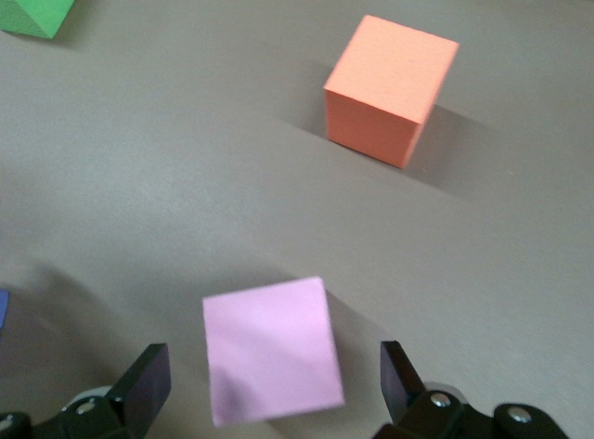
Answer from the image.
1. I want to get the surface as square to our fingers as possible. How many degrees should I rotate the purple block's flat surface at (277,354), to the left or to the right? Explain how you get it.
Normal (right, down, forward): [-0.11, -0.27, -0.96]
Fingers: [0.00, -0.12, 0.99]
Result: Turn it 7 degrees to the right.
